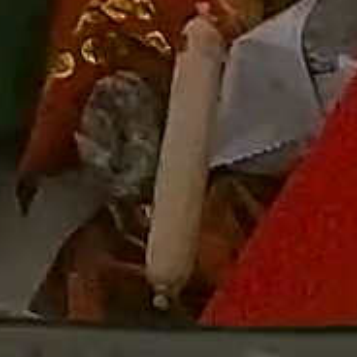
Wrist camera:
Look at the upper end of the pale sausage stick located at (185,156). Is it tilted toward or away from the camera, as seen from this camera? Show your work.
Ends: upper (207,14); lower (163,298)
Axis, lower to upper (right, down, forward): x=0.13, y=-0.85, z=0.51
Result: away
